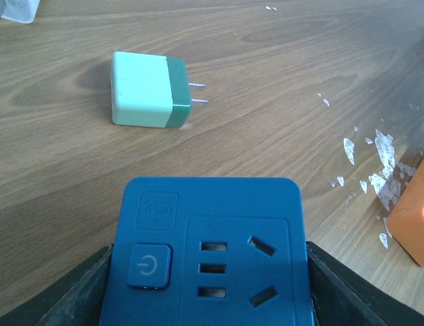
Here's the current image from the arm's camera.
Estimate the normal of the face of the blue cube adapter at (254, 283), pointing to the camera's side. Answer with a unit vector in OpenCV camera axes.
x=-0.03, y=-0.43, z=-0.90
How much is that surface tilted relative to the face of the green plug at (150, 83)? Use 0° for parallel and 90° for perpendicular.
23 degrees.
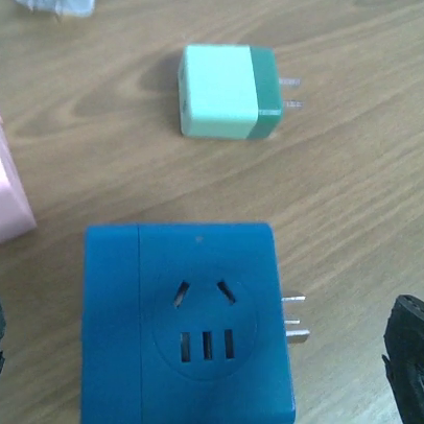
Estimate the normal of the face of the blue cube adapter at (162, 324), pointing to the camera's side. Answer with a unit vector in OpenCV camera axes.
x=0.24, y=-0.30, z=-0.92
